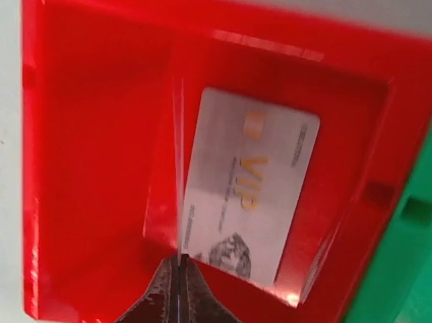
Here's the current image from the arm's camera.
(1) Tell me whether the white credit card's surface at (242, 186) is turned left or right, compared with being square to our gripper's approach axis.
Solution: left
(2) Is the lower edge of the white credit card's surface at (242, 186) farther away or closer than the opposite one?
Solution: farther away
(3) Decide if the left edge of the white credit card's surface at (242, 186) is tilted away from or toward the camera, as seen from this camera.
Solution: away
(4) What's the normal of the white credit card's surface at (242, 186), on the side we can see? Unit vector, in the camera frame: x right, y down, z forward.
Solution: x=-0.43, y=0.26, z=-0.86
